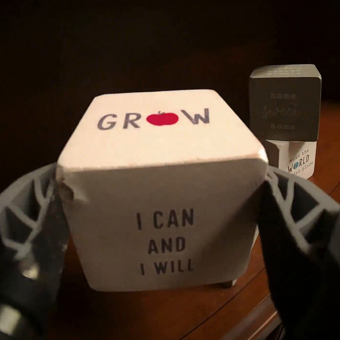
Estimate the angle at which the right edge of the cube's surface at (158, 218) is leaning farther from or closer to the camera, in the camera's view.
Farther from the camera by 7°.
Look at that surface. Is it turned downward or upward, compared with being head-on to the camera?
Downward.
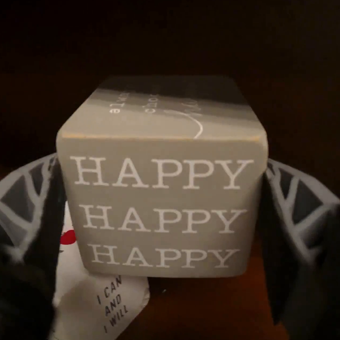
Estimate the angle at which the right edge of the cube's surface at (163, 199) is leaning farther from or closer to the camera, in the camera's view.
Closer to the camera by 1°.
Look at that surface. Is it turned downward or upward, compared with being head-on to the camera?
Downward.
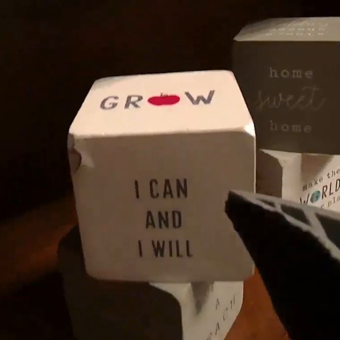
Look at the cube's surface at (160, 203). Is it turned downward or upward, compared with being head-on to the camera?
Downward.
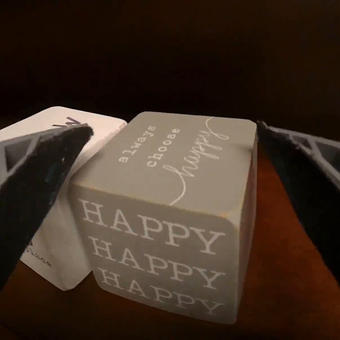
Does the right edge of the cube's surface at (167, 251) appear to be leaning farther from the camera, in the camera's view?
No.
